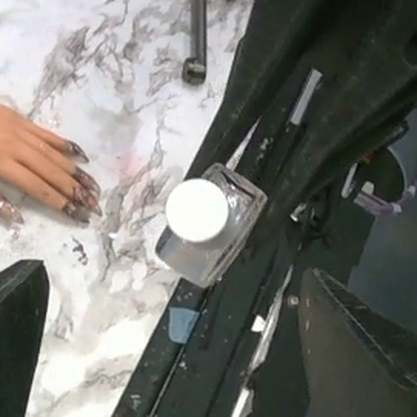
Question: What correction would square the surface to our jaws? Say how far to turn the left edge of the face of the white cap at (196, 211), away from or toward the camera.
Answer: turn it 1° toward the camera

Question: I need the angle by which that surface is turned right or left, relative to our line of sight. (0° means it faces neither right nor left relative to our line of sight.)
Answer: 1° left

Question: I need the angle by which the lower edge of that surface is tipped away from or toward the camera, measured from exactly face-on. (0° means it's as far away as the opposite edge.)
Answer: 5° toward

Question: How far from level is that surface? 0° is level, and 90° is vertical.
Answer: 26°

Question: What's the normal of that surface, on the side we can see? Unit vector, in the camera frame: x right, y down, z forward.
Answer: [0.00, -0.10, -1.00]

